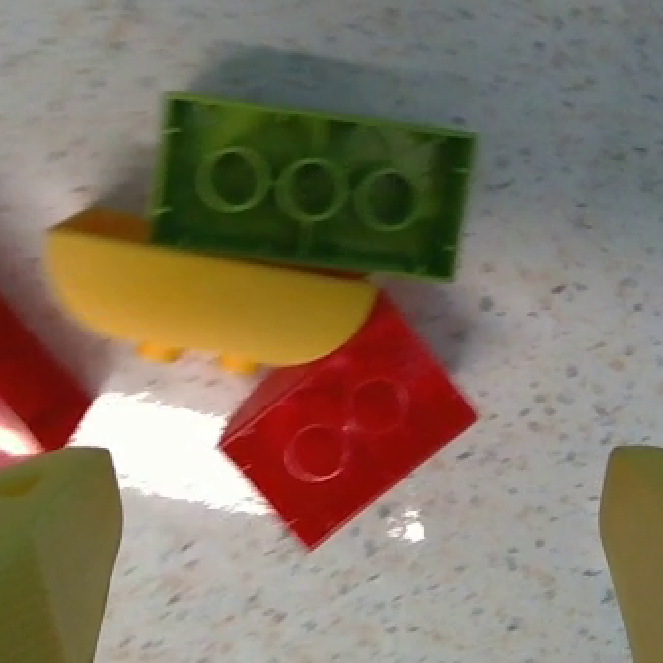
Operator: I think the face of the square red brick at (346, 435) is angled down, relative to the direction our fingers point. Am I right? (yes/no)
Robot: No
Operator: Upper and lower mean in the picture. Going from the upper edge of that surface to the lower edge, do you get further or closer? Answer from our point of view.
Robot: Further
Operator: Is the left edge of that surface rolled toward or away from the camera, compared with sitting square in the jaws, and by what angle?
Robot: 2° toward
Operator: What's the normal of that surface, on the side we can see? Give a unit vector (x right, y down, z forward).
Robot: x=0.00, y=0.28, z=-0.96
